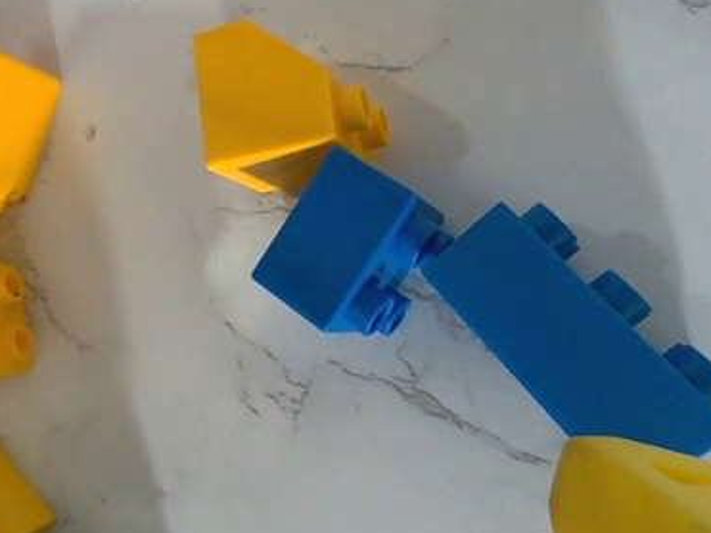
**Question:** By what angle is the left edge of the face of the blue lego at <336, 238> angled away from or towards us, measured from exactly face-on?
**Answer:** Away by 17 degrees.

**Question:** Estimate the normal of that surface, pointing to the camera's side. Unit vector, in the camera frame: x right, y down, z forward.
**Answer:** [-0.27, -0.09, -0.96]

